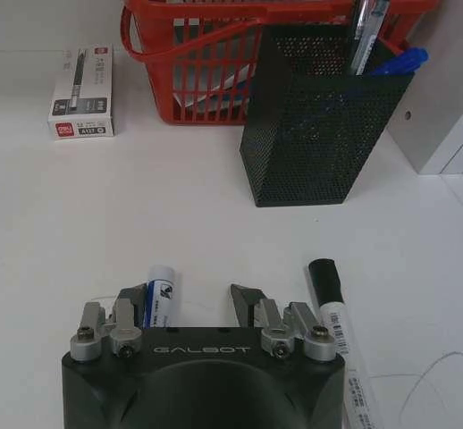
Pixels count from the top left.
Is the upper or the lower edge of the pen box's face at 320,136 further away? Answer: The lower edge
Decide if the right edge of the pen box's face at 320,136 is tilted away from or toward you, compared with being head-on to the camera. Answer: Away from me
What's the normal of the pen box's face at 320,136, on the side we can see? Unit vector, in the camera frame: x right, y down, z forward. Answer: (0.15, 0.77, -0.62)
